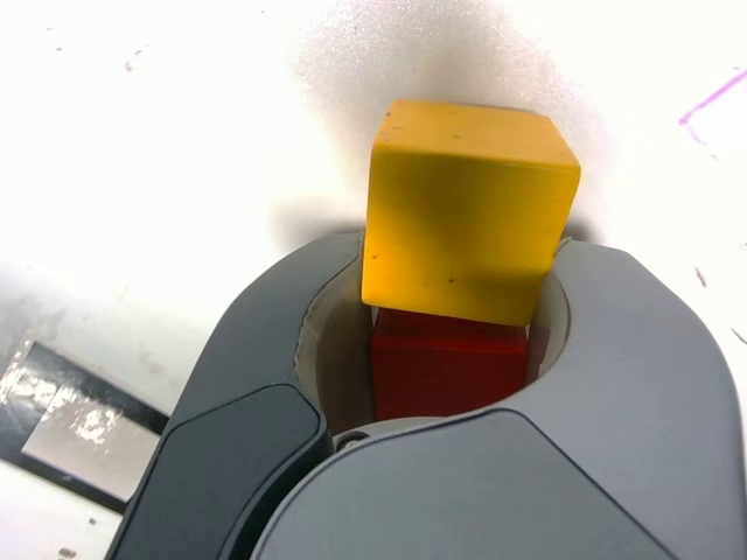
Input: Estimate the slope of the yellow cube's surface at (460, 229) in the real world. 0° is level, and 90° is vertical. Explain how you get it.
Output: Normal (right, down, forward): x=-0.14, y=0.49, z=-0.86
Up: x=-0.10, y=0.54, z=-0.84
Result: 4 degrees.
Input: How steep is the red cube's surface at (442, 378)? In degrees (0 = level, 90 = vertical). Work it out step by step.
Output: Normal (right, down, forward): x=-0.11, y=0.51, z=-0.85
Up: x=-0.10, y=0.54, z=-0.84
Result: 2 degrees.
